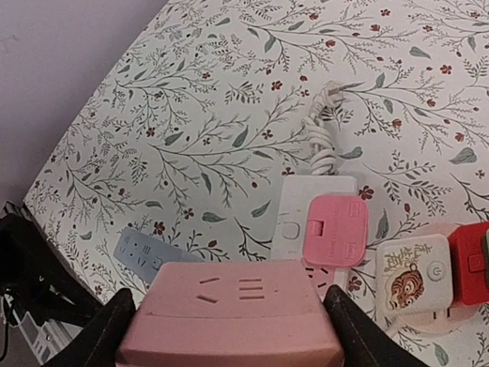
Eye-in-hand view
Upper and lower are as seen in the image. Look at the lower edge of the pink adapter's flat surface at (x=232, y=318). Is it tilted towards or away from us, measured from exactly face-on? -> Towards
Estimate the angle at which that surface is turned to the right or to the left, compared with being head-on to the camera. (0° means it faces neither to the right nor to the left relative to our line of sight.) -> 3° left
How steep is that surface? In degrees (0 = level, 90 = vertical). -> 57°
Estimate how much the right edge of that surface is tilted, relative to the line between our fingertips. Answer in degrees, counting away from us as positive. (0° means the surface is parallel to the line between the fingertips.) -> -1
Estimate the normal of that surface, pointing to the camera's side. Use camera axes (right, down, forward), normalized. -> [-0.03, -0.98, -0.18]
